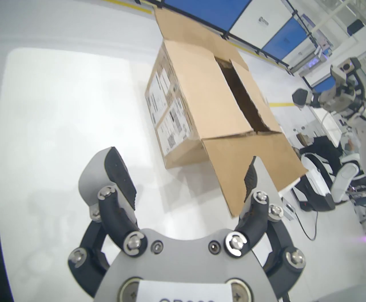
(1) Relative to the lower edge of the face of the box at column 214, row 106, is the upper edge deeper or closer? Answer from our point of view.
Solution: deeper
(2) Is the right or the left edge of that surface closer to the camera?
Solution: left
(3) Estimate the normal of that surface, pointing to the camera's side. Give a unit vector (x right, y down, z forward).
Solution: (0.48, -0.34, -0.81)
